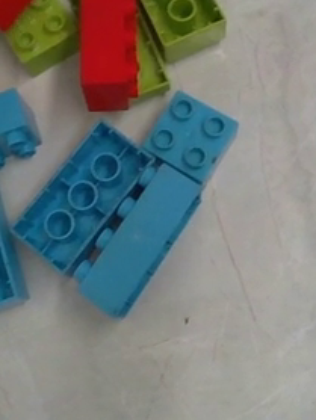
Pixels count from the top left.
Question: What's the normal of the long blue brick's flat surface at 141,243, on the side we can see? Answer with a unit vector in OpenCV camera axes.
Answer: x=-0.04, y=-0.16, z=-0.99

